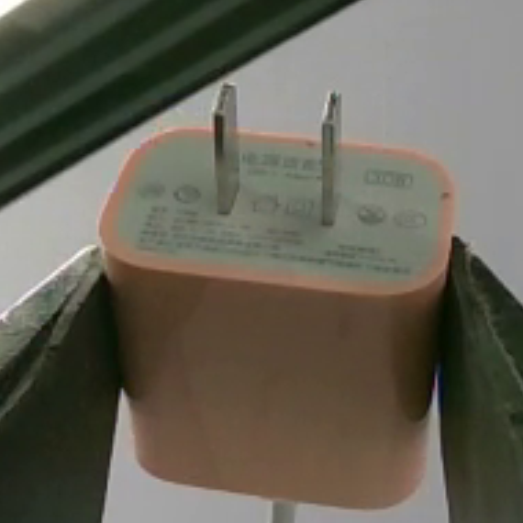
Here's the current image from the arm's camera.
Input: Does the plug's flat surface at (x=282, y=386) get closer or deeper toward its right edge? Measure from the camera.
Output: Closer.
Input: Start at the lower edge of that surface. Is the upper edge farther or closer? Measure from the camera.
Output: Closer.
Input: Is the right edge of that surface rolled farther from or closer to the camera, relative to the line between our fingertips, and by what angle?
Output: 7 deg closer to the camera.
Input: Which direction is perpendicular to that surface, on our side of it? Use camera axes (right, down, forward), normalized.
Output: x=-0.17, y=0.72, z=-0.68
